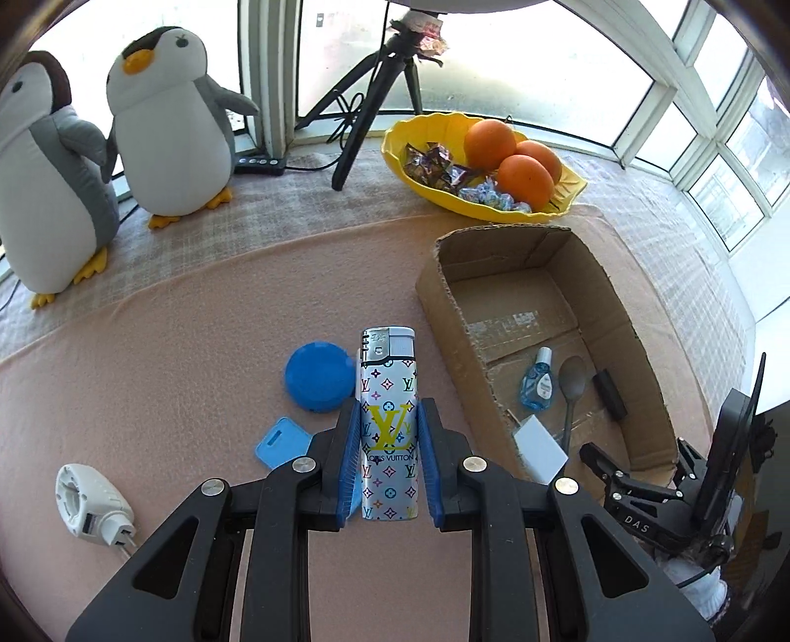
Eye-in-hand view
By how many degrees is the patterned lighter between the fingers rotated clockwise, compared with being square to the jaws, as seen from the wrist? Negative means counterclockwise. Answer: -2
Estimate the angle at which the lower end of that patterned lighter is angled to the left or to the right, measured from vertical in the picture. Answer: to the right by 2 degrees
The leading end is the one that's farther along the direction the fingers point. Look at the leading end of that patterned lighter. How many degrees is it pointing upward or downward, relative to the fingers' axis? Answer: upward by 58 degrees
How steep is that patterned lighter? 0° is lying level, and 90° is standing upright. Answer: 10 degrees
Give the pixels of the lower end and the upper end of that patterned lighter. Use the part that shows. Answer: (x=390, y=520) and (x=385, y=326)
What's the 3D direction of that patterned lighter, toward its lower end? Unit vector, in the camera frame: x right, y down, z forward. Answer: [0.03, 0.95, -0.31]
